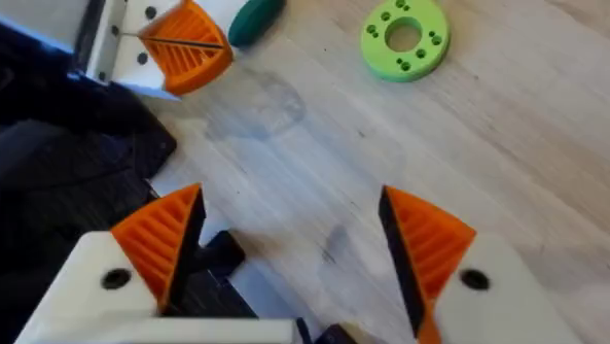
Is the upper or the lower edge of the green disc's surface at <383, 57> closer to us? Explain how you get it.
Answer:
Normal (right, down, forward): (-0.32, -0.09, -0.94)
Result: lower
